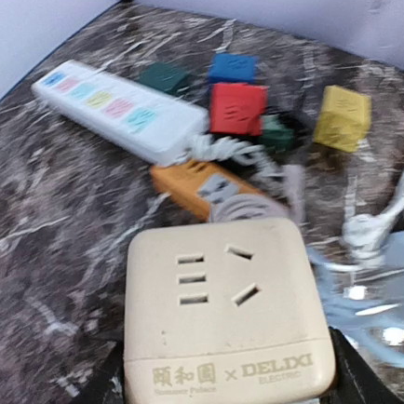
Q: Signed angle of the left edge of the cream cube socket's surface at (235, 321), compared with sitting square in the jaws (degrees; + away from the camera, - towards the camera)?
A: -1
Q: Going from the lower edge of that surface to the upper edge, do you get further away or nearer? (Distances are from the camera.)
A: Further away
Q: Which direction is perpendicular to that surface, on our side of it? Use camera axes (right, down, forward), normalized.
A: (-0.07, -0.65, -0.76)
